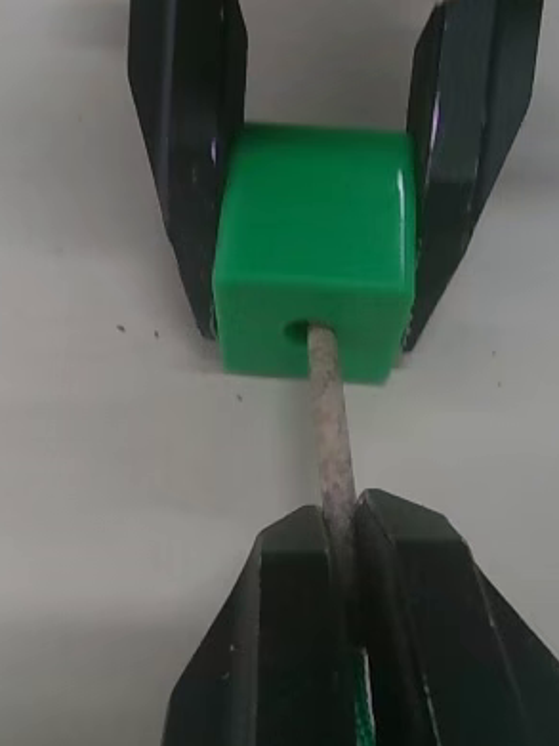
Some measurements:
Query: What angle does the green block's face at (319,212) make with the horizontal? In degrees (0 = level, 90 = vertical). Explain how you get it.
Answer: Normal (right, down, forward): (0.00, -0.43, -0.90)
Up: (0.03, -0.47, -0.88)
Result: 3 degrees
